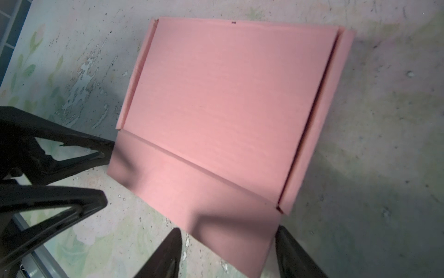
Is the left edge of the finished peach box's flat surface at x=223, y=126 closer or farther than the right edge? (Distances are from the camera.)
farther
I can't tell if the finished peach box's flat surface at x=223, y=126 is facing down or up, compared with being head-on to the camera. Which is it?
up
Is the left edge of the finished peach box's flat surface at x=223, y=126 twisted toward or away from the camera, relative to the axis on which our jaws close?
away
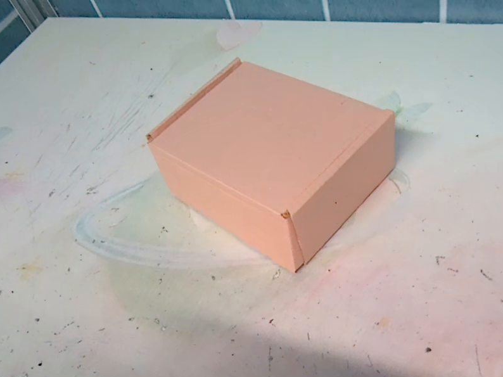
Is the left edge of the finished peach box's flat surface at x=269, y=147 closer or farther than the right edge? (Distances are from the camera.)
farther
